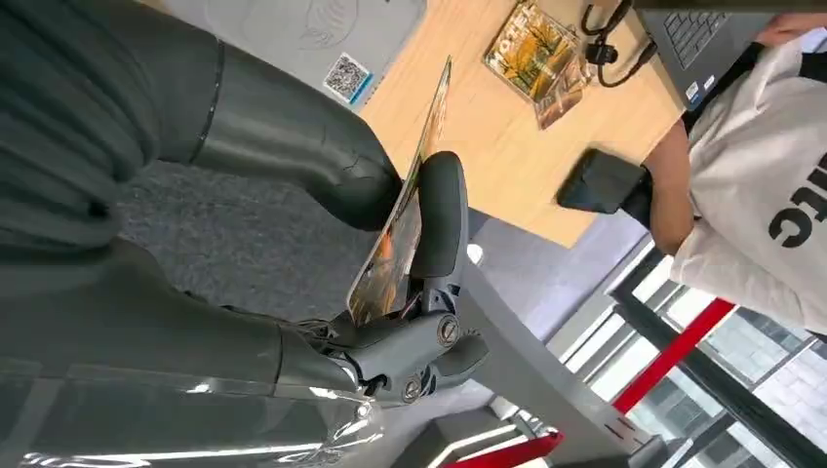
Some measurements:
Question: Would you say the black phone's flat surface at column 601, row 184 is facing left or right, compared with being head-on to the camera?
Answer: right

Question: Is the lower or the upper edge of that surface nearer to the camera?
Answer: upper

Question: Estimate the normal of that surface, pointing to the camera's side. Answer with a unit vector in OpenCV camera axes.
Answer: [0.55, 0.57, -0.61]

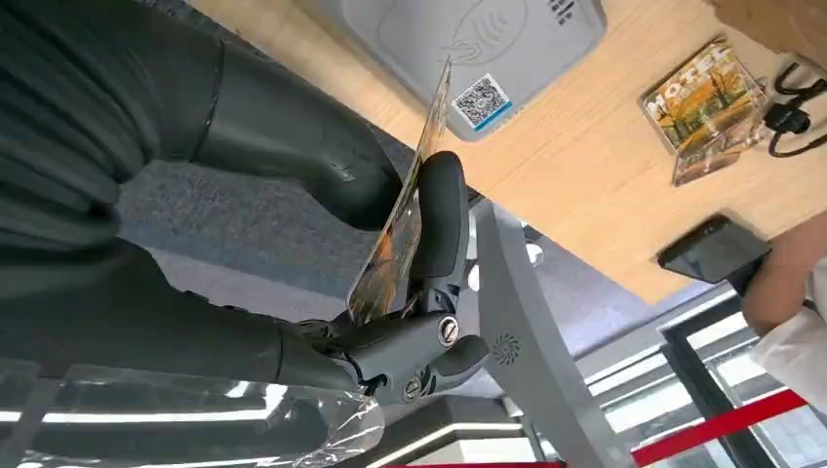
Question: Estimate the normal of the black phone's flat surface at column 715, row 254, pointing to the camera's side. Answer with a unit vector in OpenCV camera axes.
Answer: [0.28, 0.74, -0.62]

